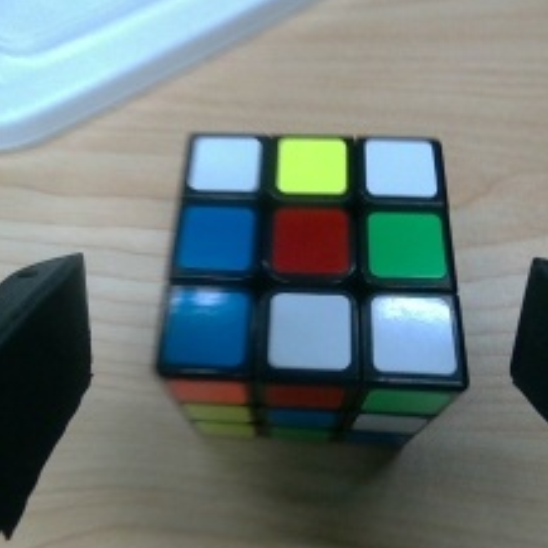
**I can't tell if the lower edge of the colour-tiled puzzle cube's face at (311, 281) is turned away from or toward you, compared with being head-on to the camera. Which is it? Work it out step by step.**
Normal (right, down, forward): (-0.03, -0.42, -0.91)
Result: toward

